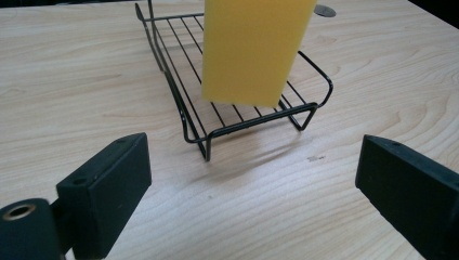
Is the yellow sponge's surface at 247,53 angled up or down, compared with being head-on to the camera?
Down
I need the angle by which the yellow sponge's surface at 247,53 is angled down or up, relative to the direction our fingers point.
Down by 30°
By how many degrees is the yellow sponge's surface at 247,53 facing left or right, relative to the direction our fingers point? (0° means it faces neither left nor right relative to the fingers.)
Left by 4°
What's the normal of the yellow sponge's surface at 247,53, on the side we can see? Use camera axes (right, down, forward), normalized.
x=-0.05, y=0.73, z=-0.68
